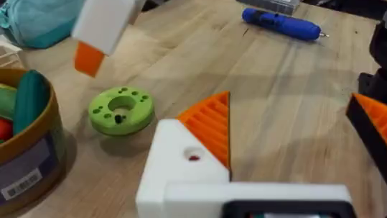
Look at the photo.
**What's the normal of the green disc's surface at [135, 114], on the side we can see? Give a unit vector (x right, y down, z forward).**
[0.02, -0.74, -0.68]

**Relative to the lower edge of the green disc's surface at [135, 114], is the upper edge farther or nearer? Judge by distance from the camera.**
farther

